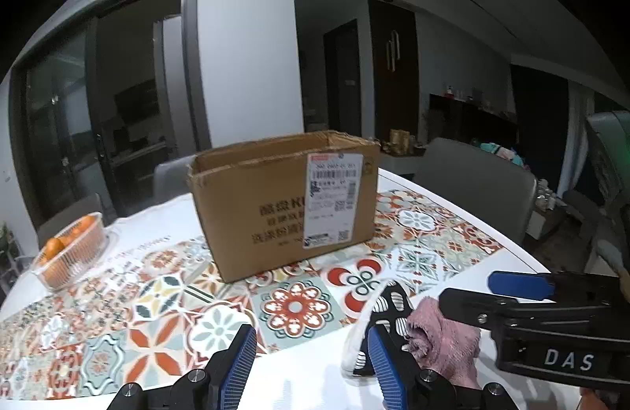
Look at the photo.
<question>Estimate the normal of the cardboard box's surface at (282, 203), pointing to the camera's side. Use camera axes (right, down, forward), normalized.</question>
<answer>x=0.40, y=0.37, z=-0.83</answer>
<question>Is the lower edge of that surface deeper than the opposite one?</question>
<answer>Yes.</answer>
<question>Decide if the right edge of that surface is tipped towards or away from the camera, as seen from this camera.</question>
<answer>Away from the camera.</answer>
